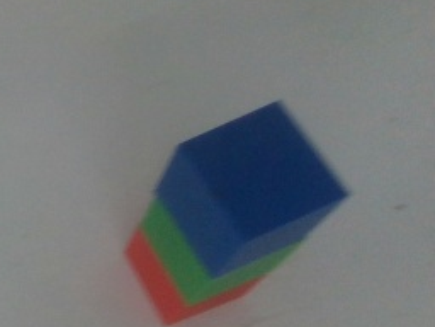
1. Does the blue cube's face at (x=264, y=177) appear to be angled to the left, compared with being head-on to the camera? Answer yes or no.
no
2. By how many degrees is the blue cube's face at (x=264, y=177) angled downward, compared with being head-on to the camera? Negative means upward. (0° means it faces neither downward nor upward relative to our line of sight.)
-22
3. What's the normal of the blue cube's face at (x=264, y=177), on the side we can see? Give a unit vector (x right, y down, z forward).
[0.22, -0.38, -0.90]
